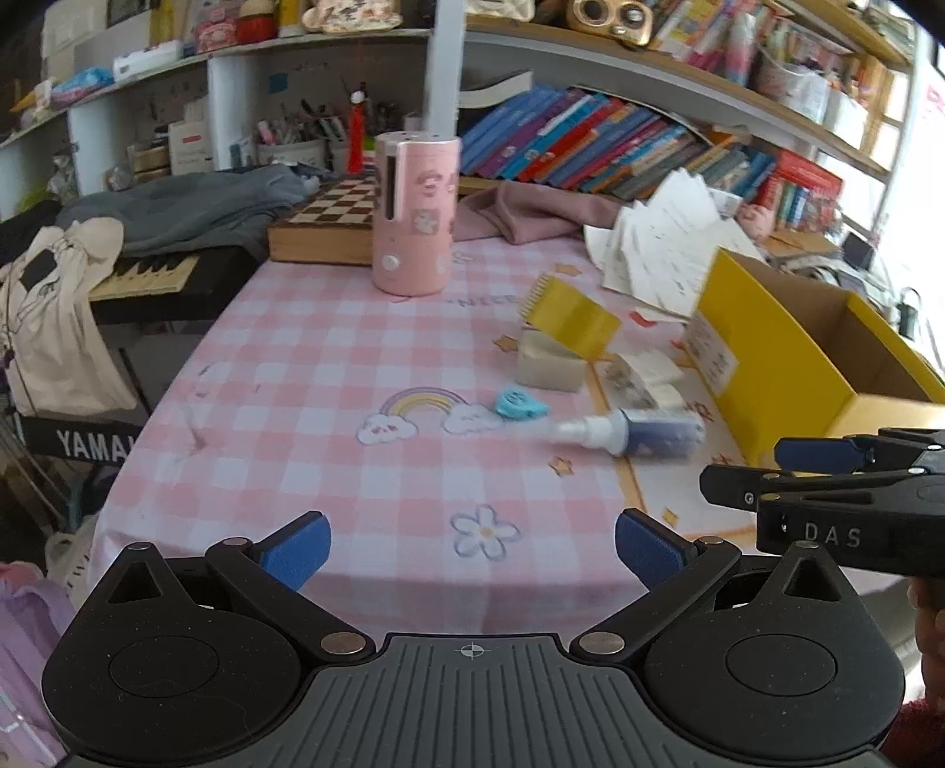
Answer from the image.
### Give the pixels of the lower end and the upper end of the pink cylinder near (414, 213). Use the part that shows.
(409, 296) and (421, 131)

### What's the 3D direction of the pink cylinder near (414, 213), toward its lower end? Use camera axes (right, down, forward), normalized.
x=-0.12, y=0.77, z=0.63

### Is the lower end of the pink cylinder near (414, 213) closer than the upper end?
No

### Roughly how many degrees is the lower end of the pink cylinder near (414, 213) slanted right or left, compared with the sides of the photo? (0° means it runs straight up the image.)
Left by 4°

